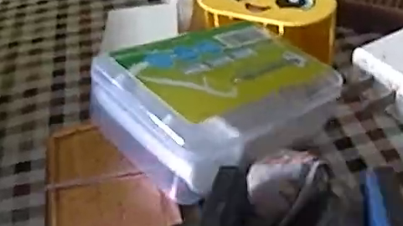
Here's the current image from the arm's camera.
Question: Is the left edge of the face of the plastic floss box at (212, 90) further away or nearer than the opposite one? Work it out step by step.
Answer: Normal (right, down, forward): x=0.19, y=-0.73, z=-0.65
Result: nearer

